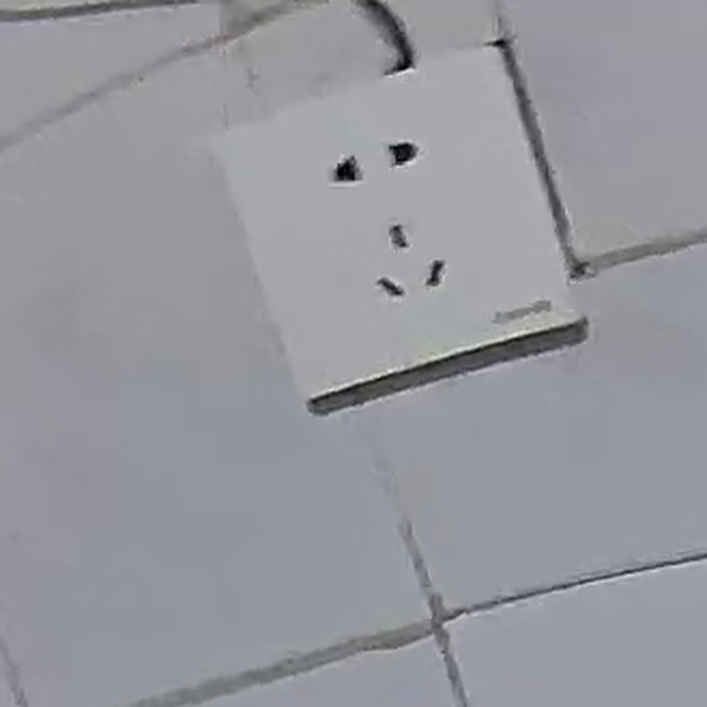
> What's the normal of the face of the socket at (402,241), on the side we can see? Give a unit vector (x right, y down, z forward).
(-0.38, 0.06, -0.92)
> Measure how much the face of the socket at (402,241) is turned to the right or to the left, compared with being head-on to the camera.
21 deg left
